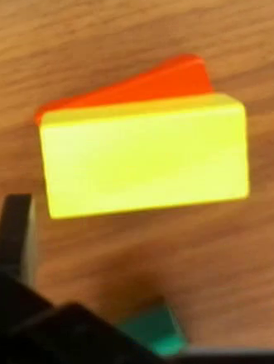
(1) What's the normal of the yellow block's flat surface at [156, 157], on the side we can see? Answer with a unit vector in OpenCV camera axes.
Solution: (0.05, 0.27, -0.96)
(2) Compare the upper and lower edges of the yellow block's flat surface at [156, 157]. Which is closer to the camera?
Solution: the upper edge
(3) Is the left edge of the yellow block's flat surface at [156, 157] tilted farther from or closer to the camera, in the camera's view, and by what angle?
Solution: closer to the camera by 5 deg
